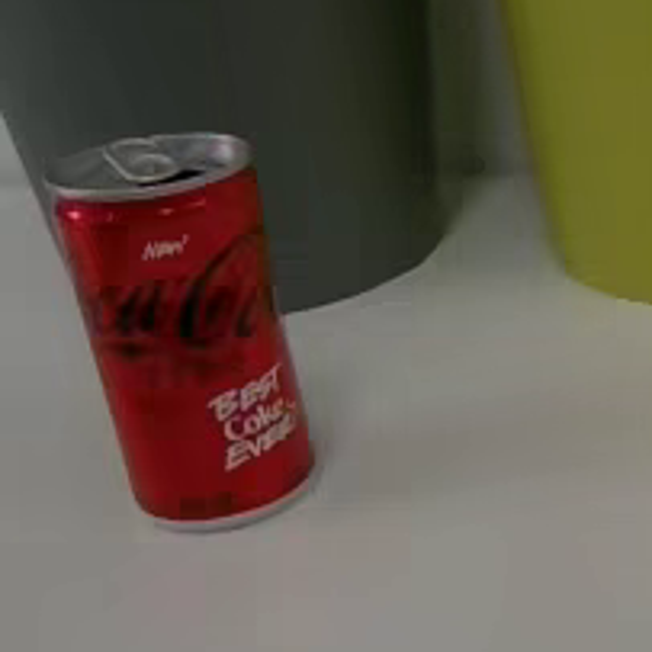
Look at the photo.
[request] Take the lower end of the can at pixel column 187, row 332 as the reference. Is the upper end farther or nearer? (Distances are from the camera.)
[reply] Nearer.
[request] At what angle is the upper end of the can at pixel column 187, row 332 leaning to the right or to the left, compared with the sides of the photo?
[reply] 14° left.
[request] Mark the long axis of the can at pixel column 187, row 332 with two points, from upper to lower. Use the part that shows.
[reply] column 140, row 136 and column 234, row 523
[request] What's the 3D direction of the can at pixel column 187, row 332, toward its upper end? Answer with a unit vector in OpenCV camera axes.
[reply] (-0.16, -0.91, -0.38)
